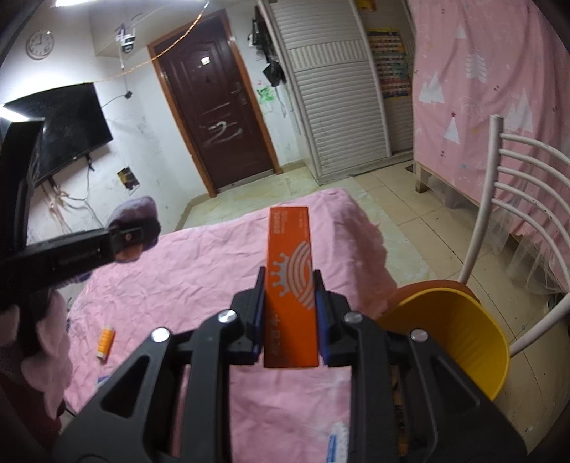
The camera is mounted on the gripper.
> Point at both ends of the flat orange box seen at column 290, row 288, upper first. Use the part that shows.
column 287, row 206 and column 293, row 368
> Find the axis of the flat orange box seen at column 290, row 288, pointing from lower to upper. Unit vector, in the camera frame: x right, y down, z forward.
(-0.02, -0.83, 0.55)
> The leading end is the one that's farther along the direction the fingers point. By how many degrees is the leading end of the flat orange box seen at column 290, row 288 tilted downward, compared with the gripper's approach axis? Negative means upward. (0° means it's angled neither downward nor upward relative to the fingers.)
-40
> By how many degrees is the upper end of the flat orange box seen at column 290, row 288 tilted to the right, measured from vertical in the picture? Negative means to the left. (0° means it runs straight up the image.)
-2
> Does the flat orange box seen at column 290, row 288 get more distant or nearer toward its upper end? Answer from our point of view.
More distant.
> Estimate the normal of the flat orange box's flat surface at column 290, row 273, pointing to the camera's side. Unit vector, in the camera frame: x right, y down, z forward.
(0.00, -0.56, -0.83)
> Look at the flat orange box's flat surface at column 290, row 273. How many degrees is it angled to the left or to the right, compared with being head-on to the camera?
To the right by 1 degree.
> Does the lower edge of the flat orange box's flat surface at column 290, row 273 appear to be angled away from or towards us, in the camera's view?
Towards us.
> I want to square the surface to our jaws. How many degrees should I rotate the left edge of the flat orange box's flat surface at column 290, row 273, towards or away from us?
Turn it away from us by 1 degree.
